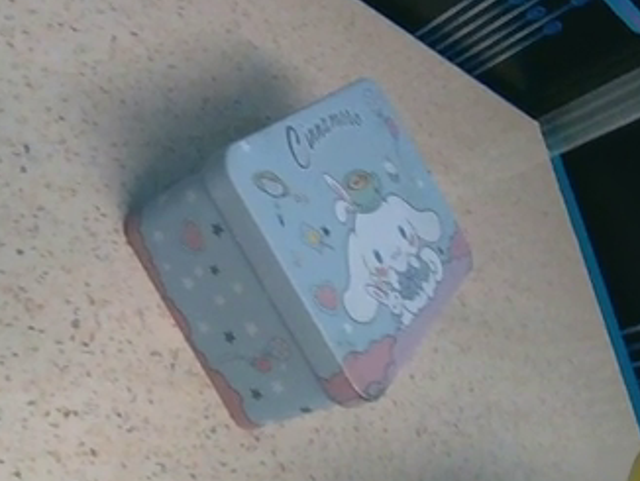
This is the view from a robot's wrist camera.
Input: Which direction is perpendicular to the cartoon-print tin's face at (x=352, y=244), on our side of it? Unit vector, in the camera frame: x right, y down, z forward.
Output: x=0.76, y=-0.35, z=-0.55
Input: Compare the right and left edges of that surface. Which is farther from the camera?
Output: The right edge
